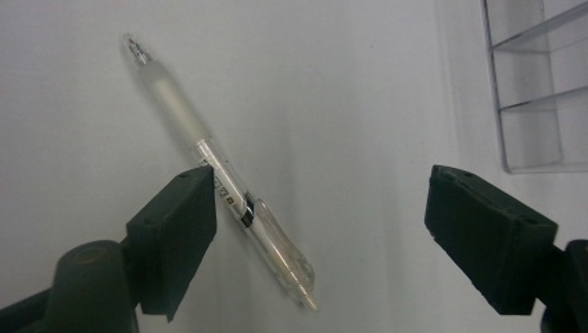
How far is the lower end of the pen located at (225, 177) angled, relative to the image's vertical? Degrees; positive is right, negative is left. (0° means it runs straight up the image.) 36
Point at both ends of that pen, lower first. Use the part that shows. (319, 306) and (123, 35)
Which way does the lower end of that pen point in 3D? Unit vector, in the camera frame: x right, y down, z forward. (0.56, 0.82, 0.11)
